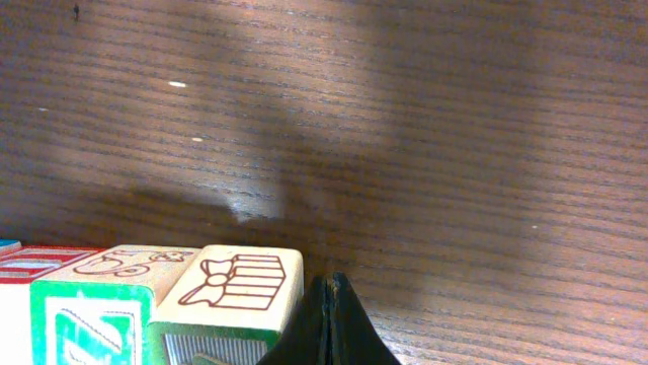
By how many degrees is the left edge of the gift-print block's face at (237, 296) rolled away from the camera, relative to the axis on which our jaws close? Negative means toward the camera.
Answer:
-2
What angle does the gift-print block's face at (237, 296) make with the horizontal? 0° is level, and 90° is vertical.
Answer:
77°.
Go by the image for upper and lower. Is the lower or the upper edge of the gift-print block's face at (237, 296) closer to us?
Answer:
Lower.
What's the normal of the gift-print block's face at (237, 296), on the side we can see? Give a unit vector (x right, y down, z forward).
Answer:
(0.04, -0.95, -0.29)
